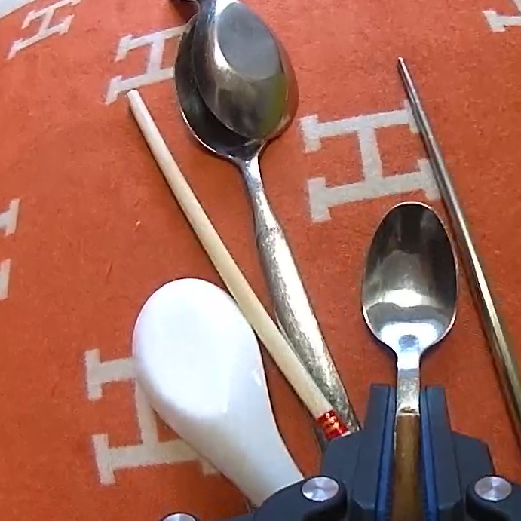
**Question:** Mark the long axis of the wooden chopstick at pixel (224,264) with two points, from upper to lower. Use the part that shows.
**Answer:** (130,91) and (336,428)

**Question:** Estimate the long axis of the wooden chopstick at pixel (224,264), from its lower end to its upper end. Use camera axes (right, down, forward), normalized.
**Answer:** (-0.50, -0.74, 0.44)

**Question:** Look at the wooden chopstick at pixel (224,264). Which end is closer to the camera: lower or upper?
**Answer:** Lower

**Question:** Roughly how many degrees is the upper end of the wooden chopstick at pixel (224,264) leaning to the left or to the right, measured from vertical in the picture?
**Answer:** 31 degrees left

